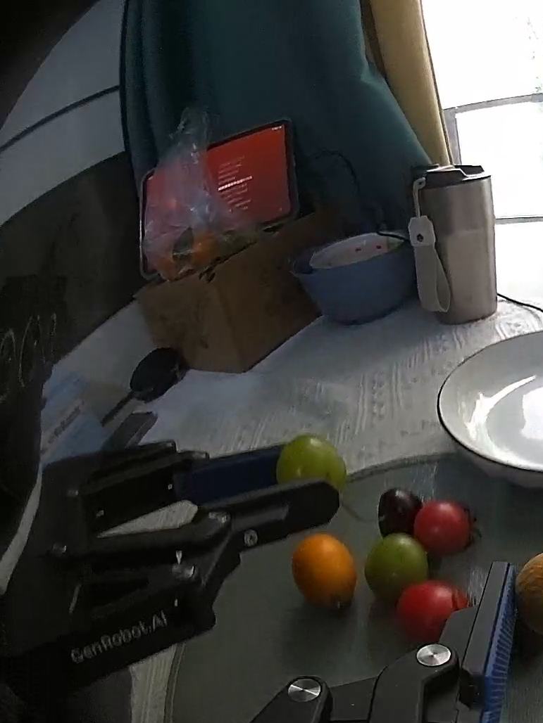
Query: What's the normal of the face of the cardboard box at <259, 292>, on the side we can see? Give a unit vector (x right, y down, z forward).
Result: x=0.62, y=0.06, z=-0.78
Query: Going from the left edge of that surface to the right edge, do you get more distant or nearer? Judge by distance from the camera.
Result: More distant.
